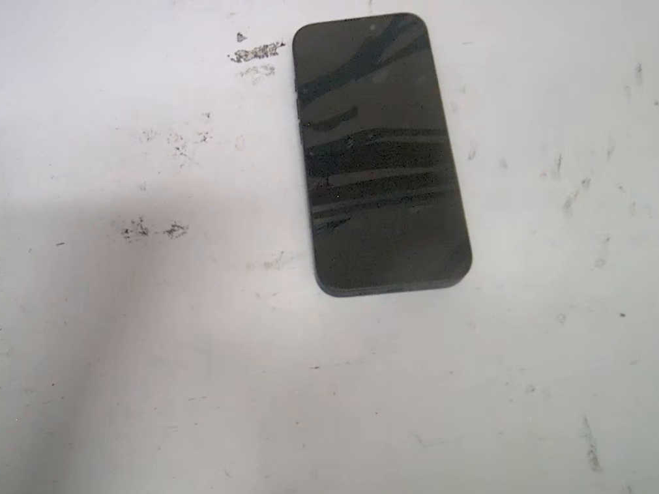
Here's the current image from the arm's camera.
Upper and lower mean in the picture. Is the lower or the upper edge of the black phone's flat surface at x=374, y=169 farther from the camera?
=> upper
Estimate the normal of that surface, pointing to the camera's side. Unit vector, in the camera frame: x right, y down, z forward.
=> x=0.07, y=-0.51, z=-0.86
